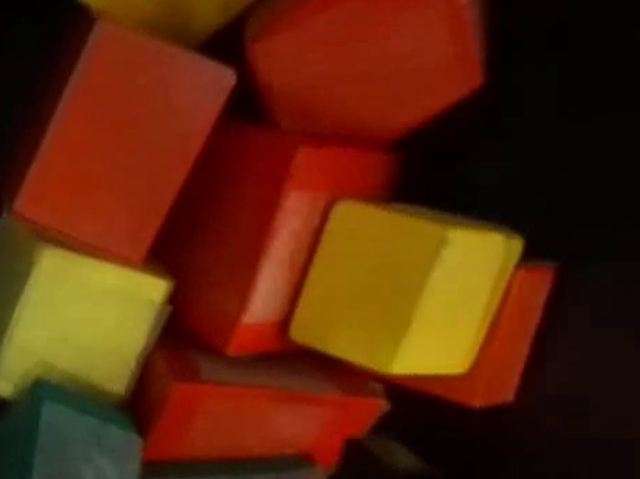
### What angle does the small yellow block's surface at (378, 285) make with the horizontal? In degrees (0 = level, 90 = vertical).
48°

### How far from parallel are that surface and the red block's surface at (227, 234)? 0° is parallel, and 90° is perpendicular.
16°

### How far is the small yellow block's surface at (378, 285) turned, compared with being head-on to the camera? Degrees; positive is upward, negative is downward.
-3

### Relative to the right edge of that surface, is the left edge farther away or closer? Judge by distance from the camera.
farther away

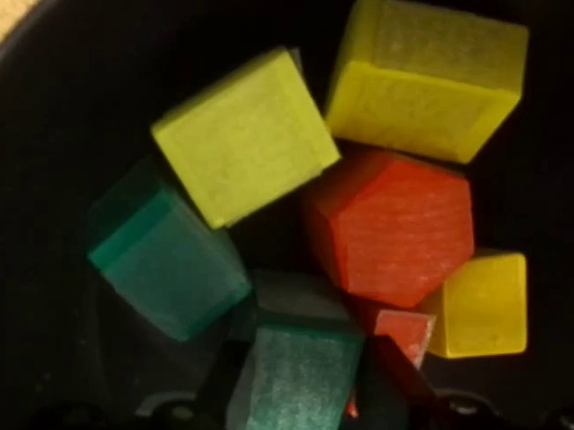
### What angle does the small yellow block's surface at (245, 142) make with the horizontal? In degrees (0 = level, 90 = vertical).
4°

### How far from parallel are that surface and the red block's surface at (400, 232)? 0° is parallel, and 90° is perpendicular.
4°

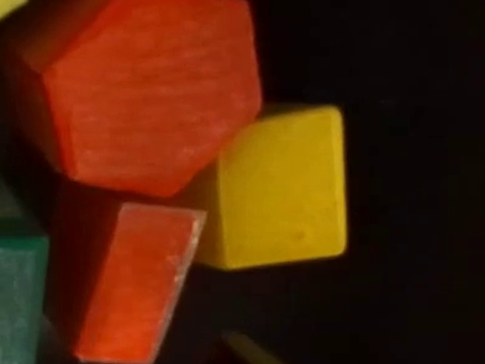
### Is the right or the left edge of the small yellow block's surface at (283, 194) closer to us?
the left edge

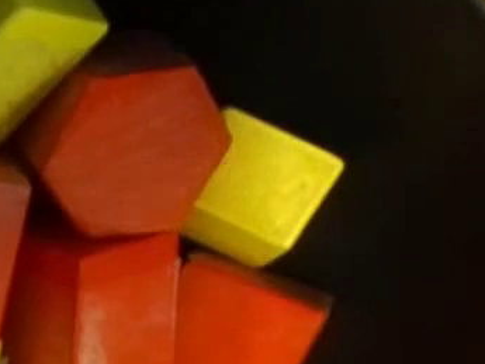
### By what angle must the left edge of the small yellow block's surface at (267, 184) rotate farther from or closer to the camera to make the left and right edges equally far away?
turn it 4° farther from the camera

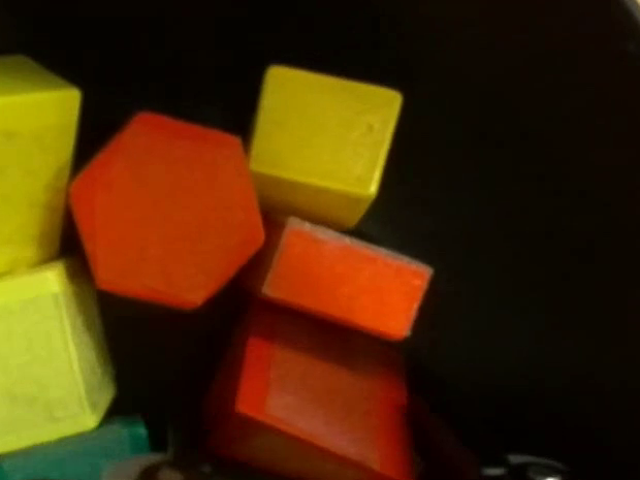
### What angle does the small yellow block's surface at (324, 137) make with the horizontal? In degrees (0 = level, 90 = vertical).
10°

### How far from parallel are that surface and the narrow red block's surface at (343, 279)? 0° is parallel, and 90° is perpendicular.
5°

